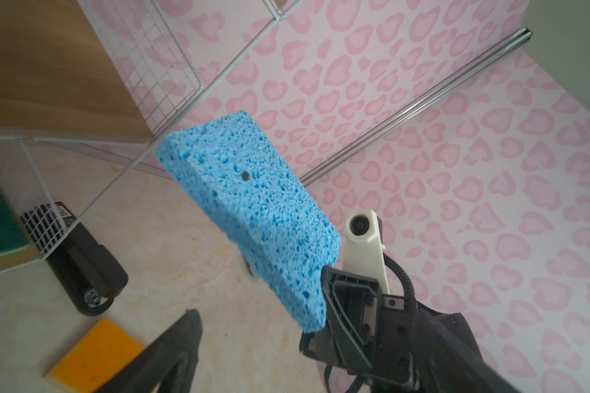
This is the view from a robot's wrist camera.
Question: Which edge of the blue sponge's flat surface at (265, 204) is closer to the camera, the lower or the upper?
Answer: The lower edge.

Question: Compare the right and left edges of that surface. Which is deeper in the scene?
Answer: The right edge.

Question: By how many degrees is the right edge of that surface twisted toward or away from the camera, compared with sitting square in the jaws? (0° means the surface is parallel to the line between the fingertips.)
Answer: 48° away from the camera.

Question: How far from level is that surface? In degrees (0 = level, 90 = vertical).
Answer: 11°.

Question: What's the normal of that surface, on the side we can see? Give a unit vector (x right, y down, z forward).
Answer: [0.73, -0.45, -0.52]

